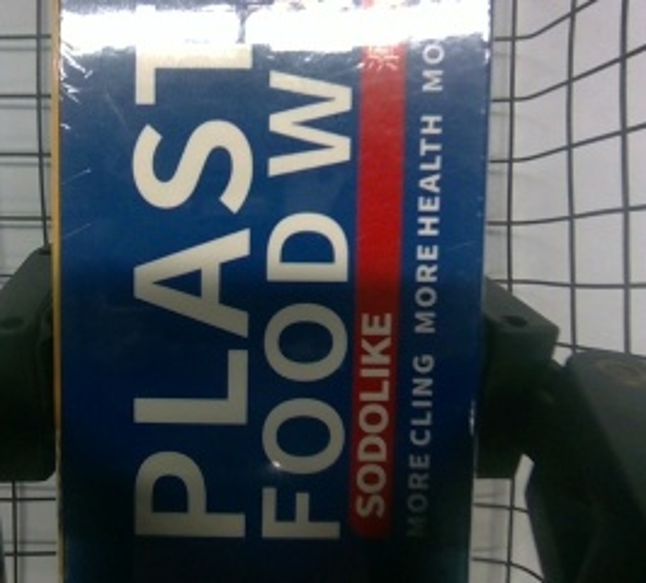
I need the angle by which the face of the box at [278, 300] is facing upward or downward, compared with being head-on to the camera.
downward by 6 deg
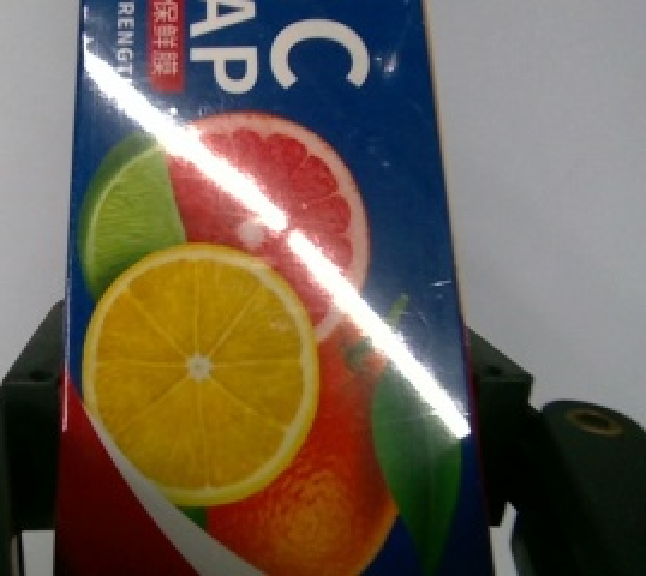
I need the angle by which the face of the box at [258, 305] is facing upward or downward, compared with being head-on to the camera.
upward by 10 deg
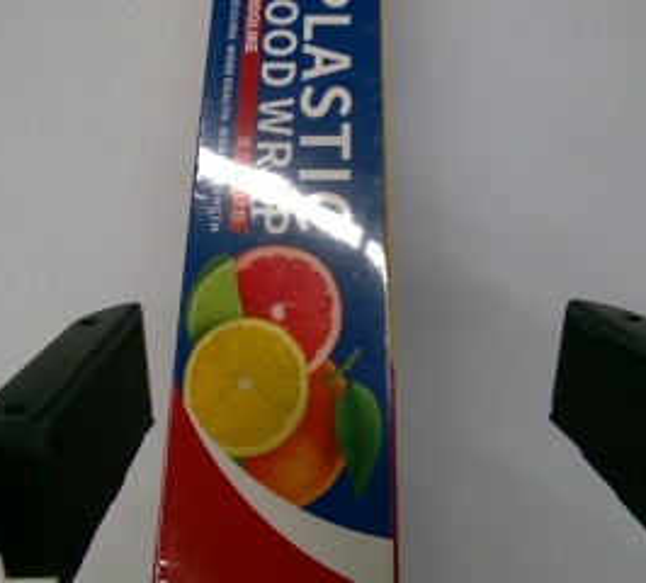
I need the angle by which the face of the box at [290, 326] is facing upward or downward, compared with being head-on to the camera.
upward by 14 deg
